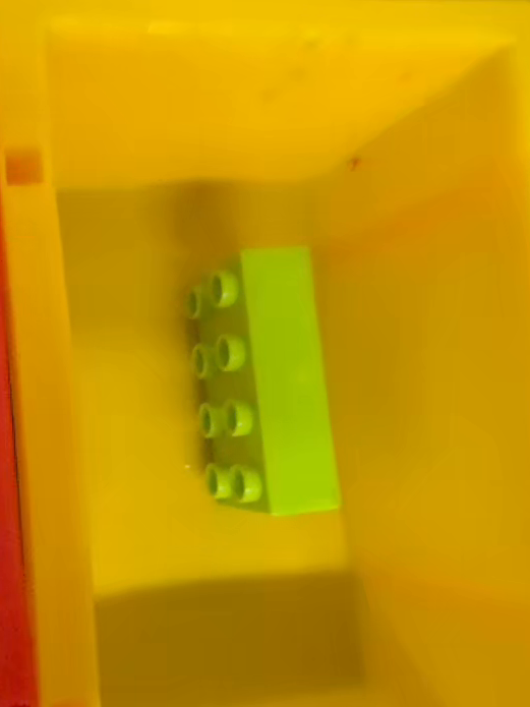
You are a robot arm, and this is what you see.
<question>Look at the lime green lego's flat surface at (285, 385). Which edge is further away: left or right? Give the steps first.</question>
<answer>Normal (right, down, forward): [0.45, -0.15, -0.88]
Result: right</answer>
